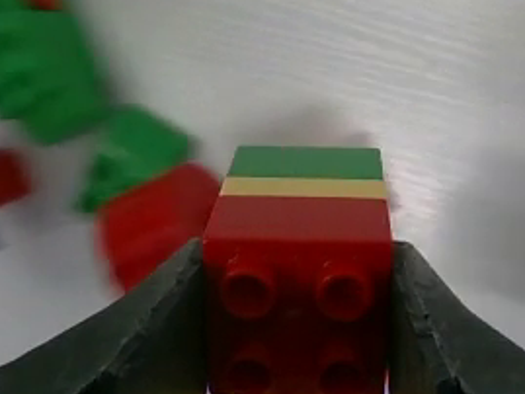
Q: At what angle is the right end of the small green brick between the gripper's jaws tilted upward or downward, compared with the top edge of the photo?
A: Down by 1 degree.
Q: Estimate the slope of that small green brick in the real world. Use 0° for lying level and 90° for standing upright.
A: 21 degrees.
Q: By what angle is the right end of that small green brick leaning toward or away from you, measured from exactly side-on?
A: Toward by 2 degrees.
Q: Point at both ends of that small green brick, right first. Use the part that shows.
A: x=381, y=165 and x=229, y=161
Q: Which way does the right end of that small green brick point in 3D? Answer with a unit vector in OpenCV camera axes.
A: x=1.00, y=0.03, z=-0.08
